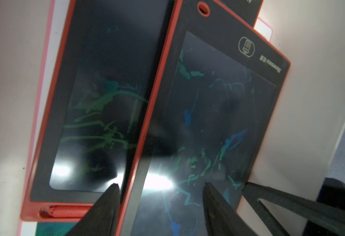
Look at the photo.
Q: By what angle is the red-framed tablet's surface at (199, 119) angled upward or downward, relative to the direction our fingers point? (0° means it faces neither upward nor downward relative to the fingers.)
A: 14 deg upward
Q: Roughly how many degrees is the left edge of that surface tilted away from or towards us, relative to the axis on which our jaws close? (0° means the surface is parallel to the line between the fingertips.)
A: 19 deg towards us
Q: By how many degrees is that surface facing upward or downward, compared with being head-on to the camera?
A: 17 deg downward
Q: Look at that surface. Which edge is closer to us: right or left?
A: the left edge
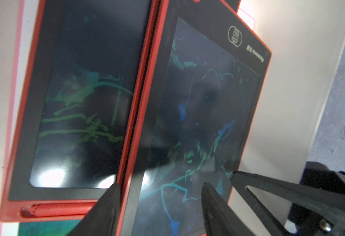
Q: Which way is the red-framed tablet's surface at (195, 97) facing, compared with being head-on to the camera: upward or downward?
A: downward
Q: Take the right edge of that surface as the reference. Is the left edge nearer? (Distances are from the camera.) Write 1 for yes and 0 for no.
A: 1
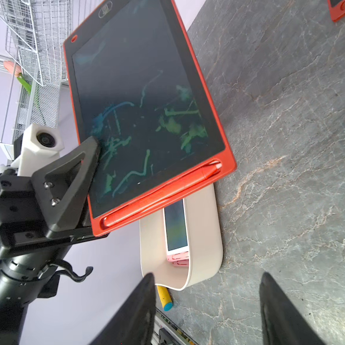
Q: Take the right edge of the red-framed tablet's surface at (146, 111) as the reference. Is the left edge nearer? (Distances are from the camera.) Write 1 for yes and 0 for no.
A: 0
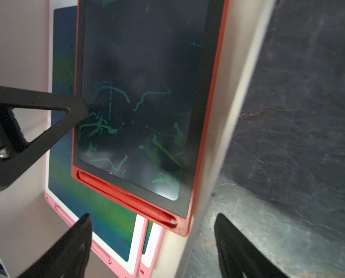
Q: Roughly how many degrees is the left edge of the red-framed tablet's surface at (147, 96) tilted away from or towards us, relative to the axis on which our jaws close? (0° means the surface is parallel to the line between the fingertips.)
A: 30 deg away from us
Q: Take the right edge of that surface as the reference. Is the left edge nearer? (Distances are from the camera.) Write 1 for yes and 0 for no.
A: 0
